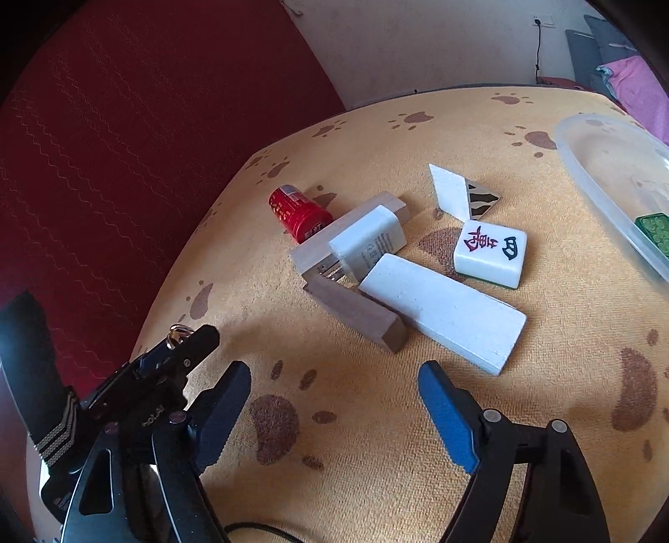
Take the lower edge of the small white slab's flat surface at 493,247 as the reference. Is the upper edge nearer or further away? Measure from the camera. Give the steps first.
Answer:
Normal (right, down, forward): x=-0.45, y=-0.55, z=-0.70
Result: Further away
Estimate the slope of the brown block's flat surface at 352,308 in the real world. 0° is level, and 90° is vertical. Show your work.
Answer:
Normal (right, down, forward): x=-0.41, y=-0.60, z=-0.69
Up: x=-0.44, y=-0.58, z=-0.69
Result: 2°
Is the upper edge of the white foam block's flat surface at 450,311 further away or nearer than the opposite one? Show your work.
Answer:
Normal (right, down, forward): x=-0.45, y=-0.56, z=-0.70
Result: Further away
